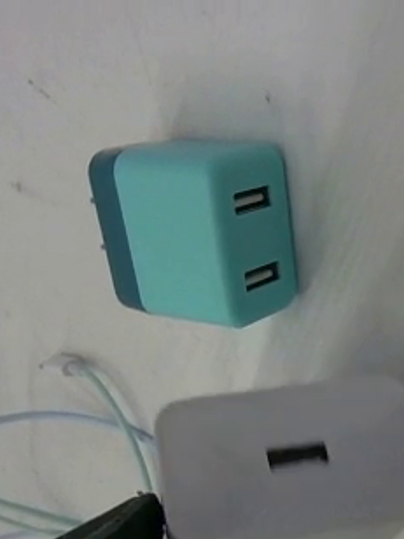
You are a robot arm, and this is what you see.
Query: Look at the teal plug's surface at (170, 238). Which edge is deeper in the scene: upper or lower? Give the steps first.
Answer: Normal (right, down, forward): [-0.67, 0.28, -0.69]
Result: lower
